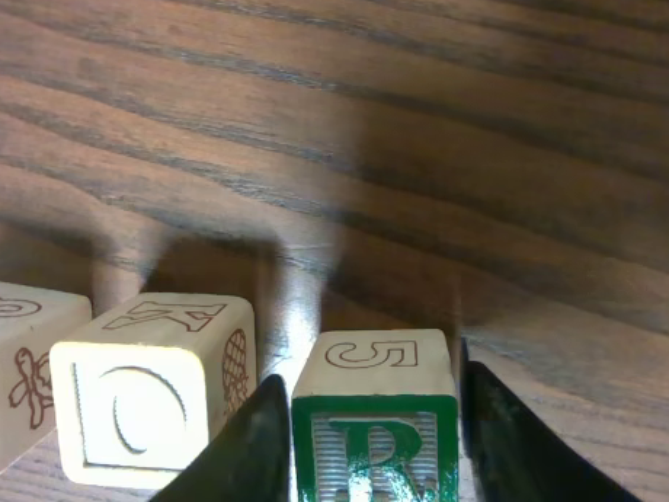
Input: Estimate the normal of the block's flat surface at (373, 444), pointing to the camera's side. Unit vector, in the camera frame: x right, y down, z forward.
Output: [-0.11, 0.11, -0.99]
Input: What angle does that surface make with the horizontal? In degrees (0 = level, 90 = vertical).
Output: 6°
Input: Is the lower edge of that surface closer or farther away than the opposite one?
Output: farther away
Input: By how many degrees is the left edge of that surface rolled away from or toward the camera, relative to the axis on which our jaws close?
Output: 3° away
